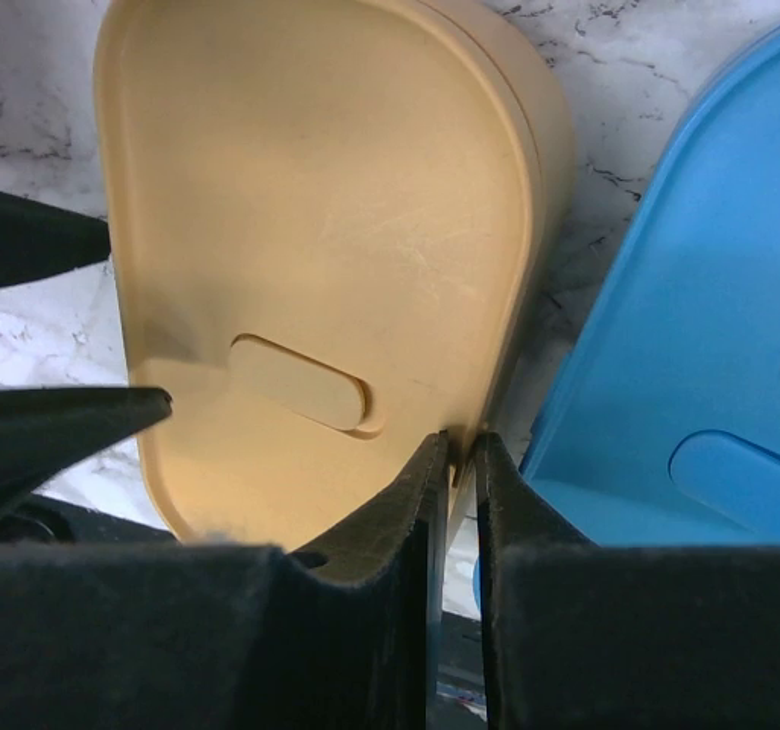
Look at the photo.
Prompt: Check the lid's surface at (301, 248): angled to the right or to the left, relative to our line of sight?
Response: left

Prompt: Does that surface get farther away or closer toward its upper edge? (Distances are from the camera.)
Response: closer

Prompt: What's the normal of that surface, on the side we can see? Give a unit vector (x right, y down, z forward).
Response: [-0.45, 0.47, -0.76]

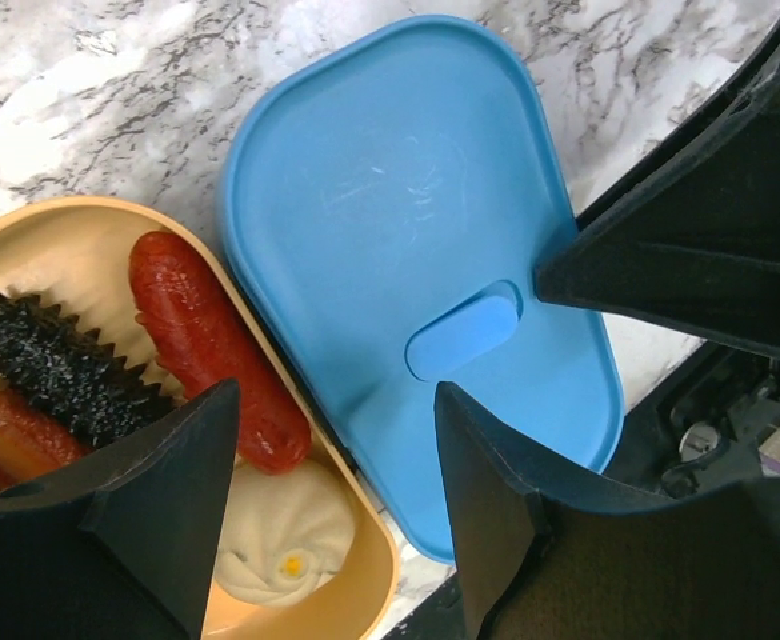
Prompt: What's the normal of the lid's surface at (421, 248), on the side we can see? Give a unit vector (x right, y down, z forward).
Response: [0.41, 0.22, -0.88]

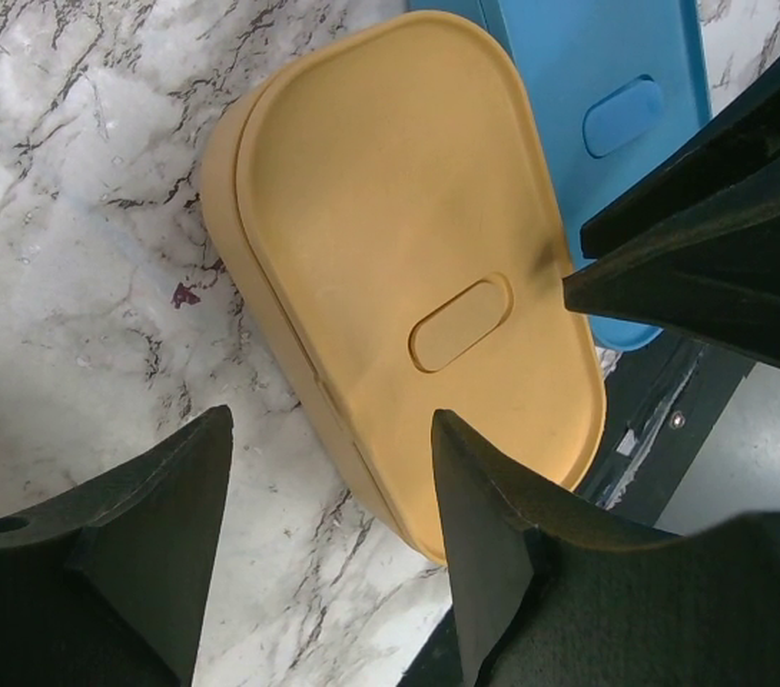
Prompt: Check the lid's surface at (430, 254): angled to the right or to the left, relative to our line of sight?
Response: right

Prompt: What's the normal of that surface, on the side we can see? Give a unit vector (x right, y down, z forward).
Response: [0.52, 0.19, -0.83]

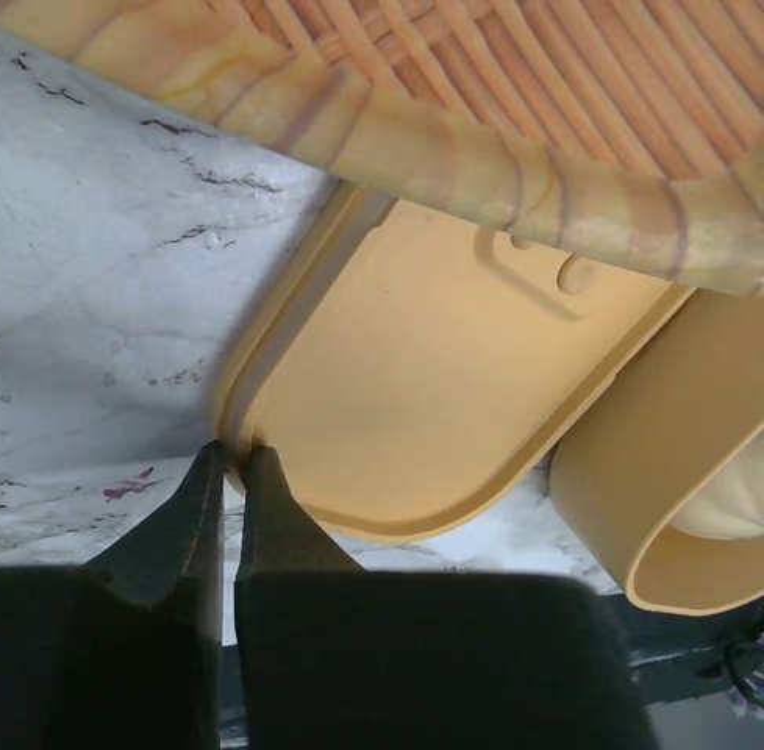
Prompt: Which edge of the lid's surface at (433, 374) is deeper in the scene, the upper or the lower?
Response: lower

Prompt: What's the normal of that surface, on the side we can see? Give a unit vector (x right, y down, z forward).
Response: [0.37, 0.59, -0.72]

